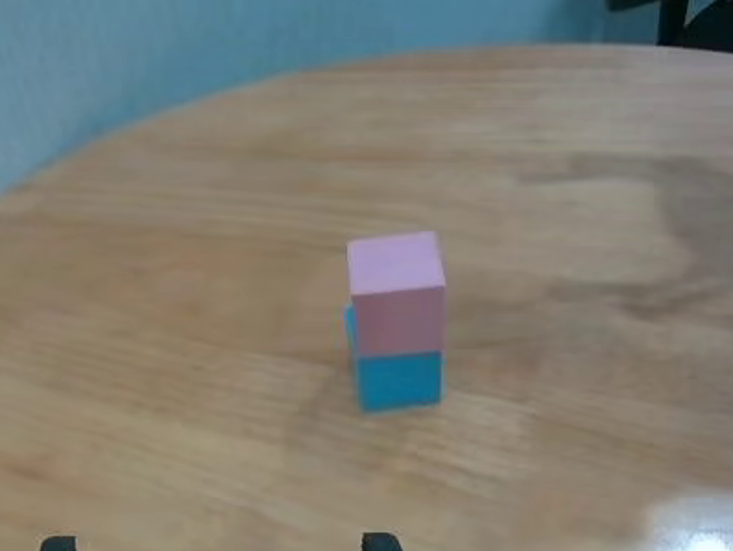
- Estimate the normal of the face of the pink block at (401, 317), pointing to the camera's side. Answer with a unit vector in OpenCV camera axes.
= [0.10, 0.63, -0.77]
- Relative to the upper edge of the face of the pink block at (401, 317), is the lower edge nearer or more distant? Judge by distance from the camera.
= more distant
